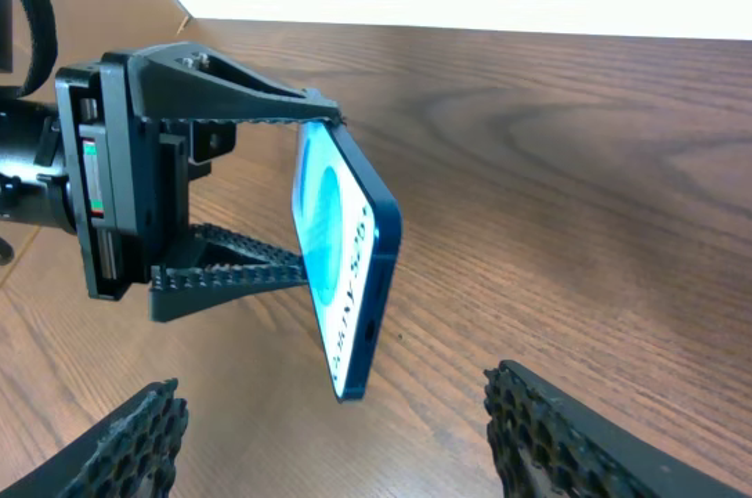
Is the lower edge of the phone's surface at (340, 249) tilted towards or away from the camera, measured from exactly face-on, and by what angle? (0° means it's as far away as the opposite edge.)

5 degrees towards

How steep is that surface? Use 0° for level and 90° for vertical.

51 degrees

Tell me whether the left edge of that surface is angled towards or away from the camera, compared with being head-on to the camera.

away

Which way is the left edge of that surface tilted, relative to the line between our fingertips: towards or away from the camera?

away

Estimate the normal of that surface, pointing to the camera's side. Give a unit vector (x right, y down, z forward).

[-0.95, -0.02, -0.32]

